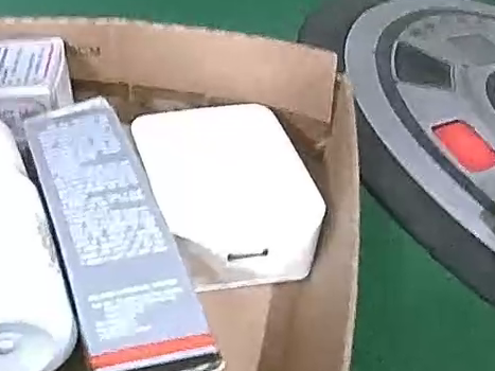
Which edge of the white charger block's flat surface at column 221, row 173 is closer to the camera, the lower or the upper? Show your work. Normal (right, down, forward): x=0.13, y=-0.70, z=-0.70
Result: lower
